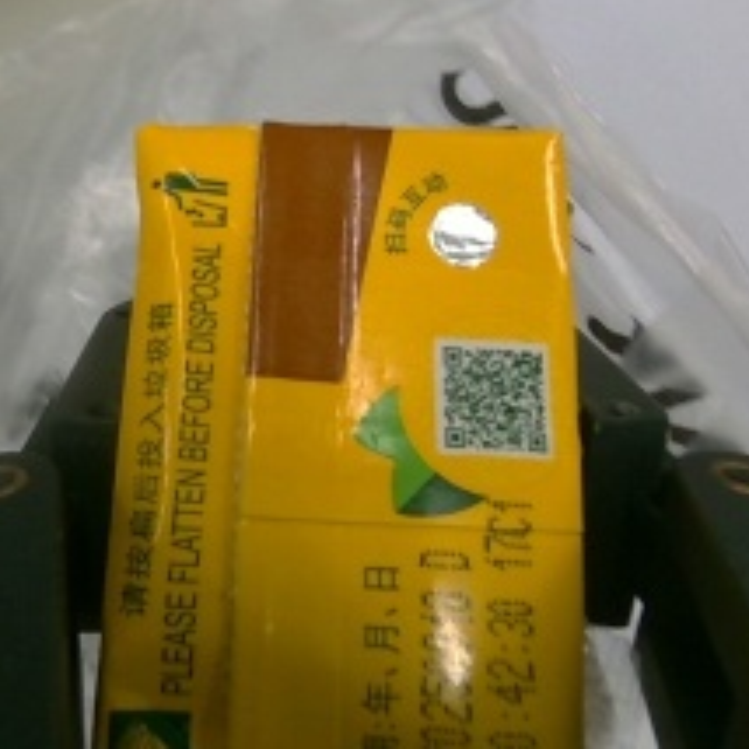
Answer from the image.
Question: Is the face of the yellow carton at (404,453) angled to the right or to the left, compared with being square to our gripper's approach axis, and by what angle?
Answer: to the left by 1 degree

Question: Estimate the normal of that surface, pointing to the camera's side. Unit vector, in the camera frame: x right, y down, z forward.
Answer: x=0.10, y=-0.17, z=-0.98

